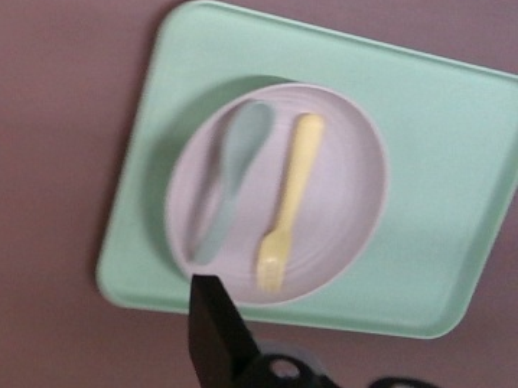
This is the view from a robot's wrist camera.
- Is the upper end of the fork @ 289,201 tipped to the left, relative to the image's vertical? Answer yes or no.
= no
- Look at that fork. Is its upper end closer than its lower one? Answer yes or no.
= yes
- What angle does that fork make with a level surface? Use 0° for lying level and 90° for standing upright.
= 0 deg
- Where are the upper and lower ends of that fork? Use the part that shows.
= 314,113 and 264,291
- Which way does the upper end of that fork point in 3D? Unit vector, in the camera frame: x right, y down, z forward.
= (0.26, -0.93, -0.27)
